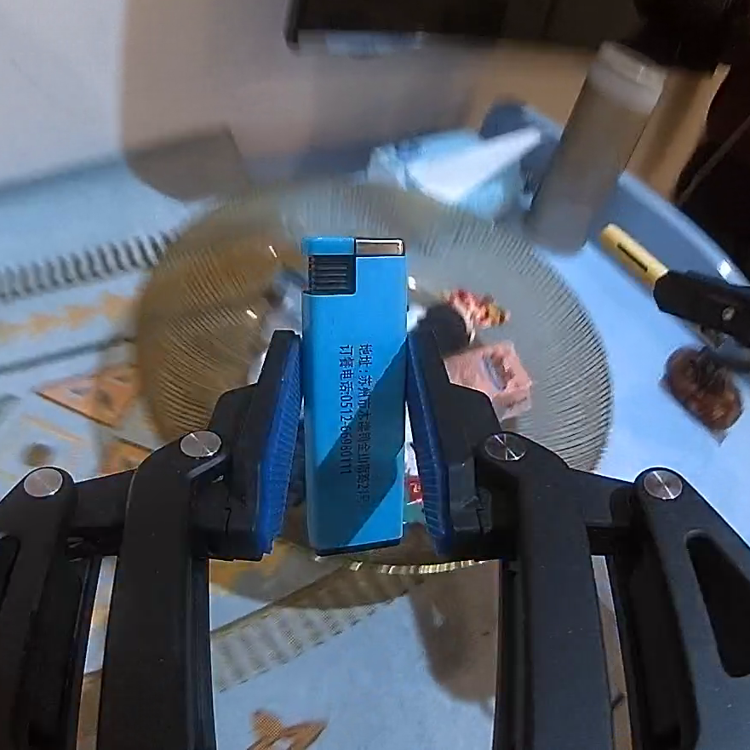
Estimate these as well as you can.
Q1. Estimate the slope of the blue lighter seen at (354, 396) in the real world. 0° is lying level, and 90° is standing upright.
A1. 47 deg

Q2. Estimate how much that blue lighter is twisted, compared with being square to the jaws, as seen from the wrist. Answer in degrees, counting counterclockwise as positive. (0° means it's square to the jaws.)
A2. 2

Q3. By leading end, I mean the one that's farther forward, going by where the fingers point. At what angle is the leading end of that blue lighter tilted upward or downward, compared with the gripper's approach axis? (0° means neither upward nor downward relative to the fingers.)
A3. 70 deg upward

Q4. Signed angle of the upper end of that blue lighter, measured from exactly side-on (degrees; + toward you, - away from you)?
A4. 17

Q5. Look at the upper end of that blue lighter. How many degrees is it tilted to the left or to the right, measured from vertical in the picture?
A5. 1 deg to the left

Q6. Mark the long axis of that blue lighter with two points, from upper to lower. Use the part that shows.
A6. (350, 237) and (357, 553)

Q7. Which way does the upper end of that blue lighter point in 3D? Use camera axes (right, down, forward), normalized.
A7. (-0.02, -0.97, -0.23)

